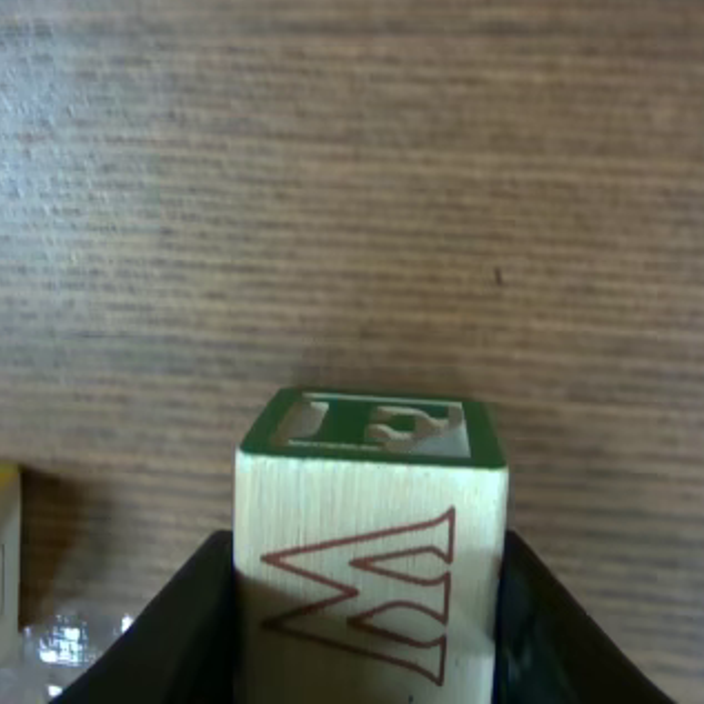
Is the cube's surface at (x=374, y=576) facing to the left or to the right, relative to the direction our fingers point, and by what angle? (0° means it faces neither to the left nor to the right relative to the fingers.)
2° left
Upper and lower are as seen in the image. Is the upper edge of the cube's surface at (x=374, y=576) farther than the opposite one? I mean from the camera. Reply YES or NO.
NO
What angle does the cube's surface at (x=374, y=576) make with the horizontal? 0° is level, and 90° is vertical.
3°
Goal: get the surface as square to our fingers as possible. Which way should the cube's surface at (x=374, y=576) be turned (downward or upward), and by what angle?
Turn it 17° down
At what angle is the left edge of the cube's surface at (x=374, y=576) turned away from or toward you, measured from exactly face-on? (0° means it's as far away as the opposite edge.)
2° away
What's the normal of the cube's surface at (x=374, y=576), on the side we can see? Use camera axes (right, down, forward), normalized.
x=-0.07, y=0.20, z=-0.98
